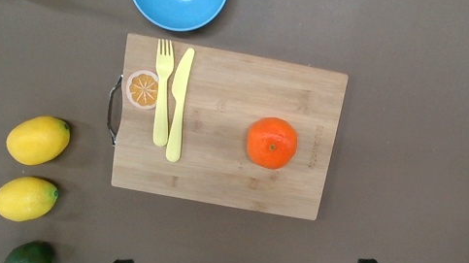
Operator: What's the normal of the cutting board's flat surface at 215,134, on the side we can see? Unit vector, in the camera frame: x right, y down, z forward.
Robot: [-0.08, 0.21, -0.97]
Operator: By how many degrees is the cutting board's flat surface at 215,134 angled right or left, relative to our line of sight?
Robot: 7 deg left
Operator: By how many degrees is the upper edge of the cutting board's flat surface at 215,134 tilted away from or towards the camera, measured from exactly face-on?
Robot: 13 deg towards
